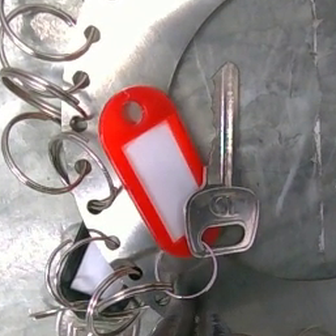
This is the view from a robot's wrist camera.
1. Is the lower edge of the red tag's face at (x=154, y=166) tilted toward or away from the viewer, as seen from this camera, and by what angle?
3 degrees away
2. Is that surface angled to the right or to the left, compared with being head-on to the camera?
right
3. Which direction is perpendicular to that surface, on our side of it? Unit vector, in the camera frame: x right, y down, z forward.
(0.38, 0.06, -0.92)
